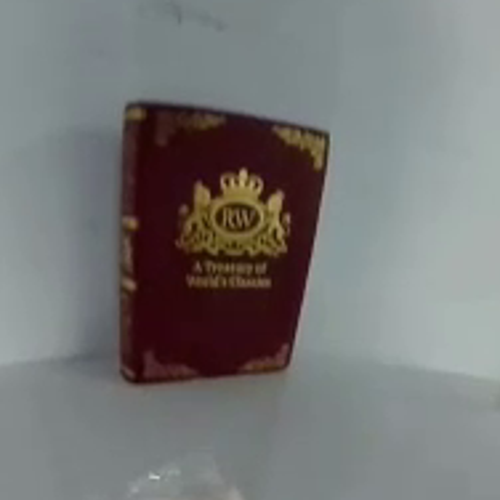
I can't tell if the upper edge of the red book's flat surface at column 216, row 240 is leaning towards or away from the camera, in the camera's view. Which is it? towards
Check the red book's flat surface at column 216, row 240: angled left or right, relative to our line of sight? right
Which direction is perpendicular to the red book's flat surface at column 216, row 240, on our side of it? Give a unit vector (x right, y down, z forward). [0.42, 0.19, -0.89]
